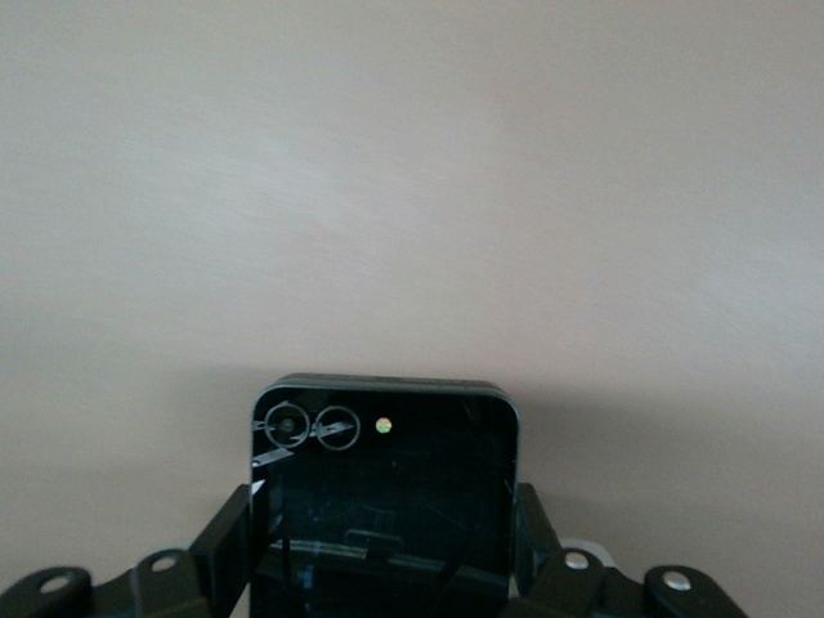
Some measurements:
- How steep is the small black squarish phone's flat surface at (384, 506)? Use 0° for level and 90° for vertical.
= 2°.
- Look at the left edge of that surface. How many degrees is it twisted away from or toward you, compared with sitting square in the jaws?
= 2° toward me.
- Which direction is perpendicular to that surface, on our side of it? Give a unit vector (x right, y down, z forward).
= (0.03, -0.02, -1.00)
